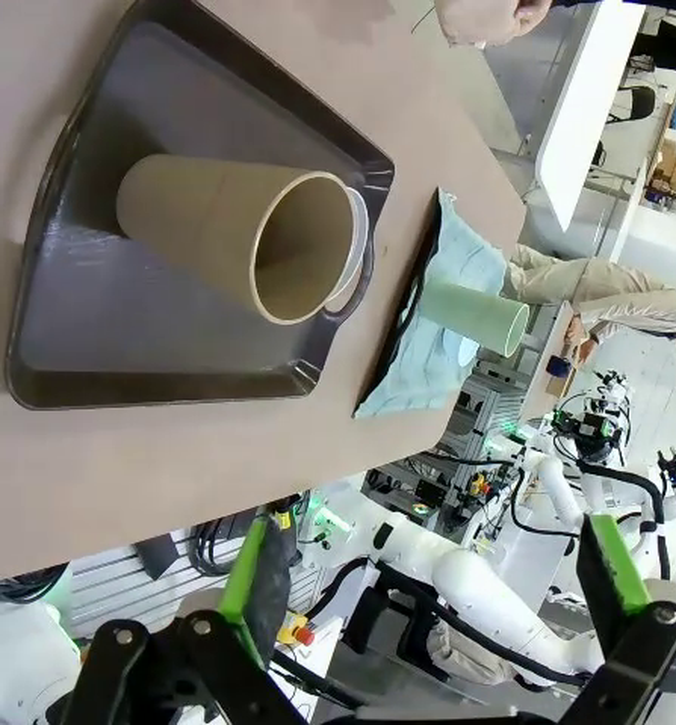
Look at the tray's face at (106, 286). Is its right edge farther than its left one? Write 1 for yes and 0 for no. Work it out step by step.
Normal (right, down, forward): [0.80, 0.36, -0.48]
Result: 1
